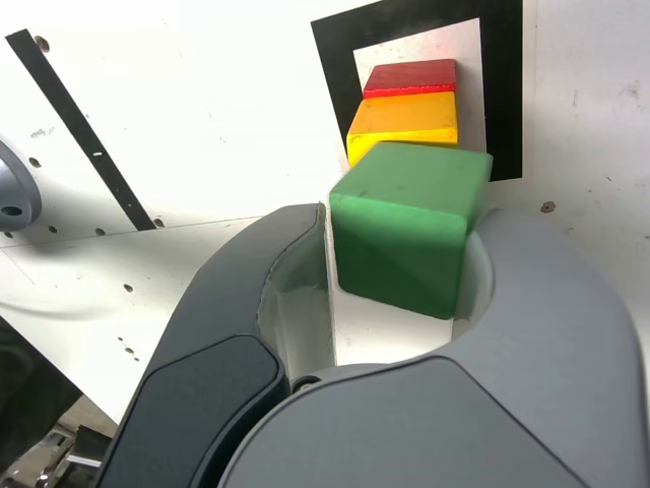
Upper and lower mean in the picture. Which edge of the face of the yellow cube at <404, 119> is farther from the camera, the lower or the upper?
the upper edge
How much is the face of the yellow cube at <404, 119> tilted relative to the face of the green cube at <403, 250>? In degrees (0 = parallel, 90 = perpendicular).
80°
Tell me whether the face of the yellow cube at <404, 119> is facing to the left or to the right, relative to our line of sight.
to the left
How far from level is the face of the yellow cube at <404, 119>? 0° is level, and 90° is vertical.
89°
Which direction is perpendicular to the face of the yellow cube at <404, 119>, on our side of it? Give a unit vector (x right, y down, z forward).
(-0.17, -0.77, -0.61)
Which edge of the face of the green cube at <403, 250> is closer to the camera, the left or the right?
the right edge
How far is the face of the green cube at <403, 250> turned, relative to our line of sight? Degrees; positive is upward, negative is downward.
-31
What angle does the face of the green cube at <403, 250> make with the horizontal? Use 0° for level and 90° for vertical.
16°
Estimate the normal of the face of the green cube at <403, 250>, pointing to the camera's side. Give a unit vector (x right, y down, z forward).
(-0.45, 0.48, -0.76)
